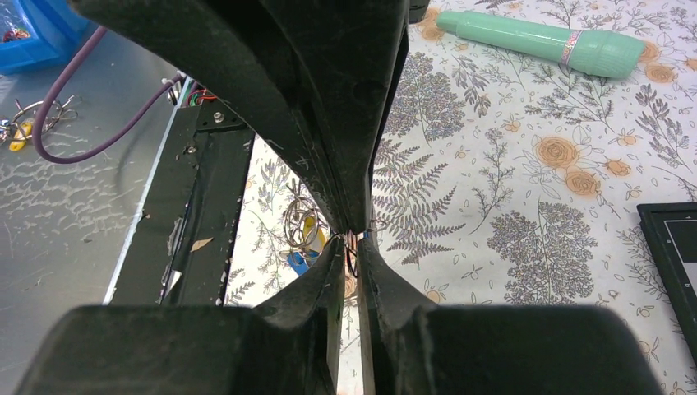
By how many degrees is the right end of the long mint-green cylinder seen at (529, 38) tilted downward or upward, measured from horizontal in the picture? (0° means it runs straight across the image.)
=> Down by 14 degrees
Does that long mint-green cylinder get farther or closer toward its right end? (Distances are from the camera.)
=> Closer
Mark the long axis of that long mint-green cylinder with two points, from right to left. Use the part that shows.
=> (636, 64) and (437, 16)
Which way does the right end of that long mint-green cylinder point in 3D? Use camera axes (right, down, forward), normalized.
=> (0.73, 0.46, -0.51)
